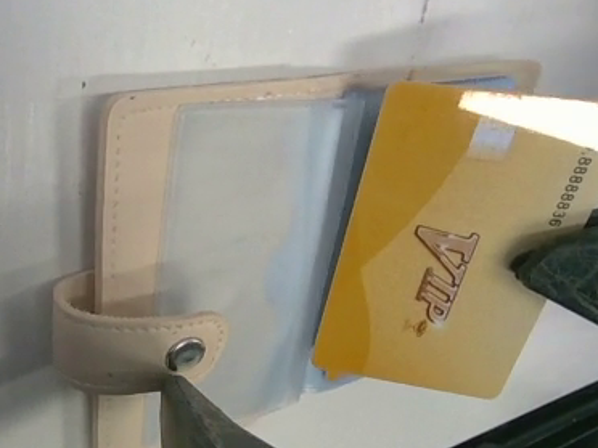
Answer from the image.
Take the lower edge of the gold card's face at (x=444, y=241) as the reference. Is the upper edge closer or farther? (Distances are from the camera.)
Closer.
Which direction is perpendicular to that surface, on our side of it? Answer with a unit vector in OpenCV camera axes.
[0.03, 0.33, -0.94]
